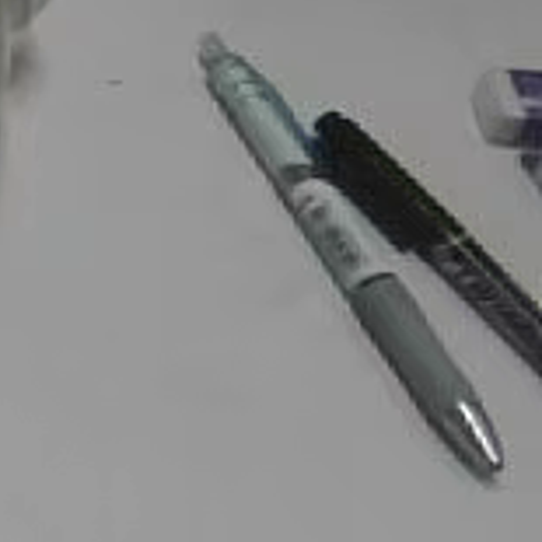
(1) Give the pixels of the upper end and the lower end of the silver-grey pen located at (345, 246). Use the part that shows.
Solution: (207, 35) and (492, 474)
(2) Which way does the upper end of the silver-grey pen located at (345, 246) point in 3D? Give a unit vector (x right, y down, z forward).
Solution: x=-0.40, y=-0.75, z=0.52
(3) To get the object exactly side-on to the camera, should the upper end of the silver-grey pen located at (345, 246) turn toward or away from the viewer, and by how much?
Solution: Turn it 32 deg toward the viewer
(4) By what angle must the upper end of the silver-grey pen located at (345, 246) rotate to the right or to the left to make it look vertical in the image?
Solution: Turn it 33 deg right
